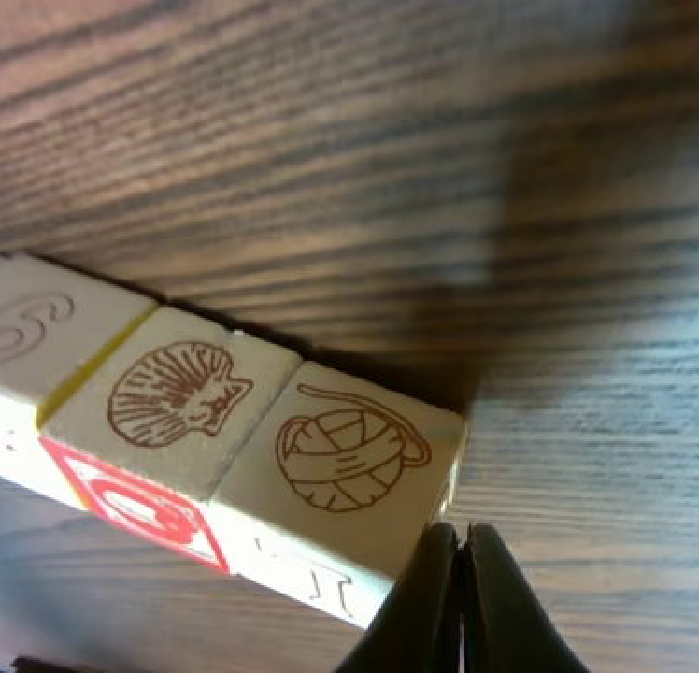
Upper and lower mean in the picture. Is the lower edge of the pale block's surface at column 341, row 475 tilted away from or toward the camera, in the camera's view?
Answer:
Toward
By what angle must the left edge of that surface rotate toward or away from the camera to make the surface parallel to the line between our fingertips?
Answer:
Turn it away from the camera by 7°
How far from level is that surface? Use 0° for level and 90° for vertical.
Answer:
84°
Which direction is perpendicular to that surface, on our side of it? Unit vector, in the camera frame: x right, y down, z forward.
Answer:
(-0.01, -0.62, -0.78)
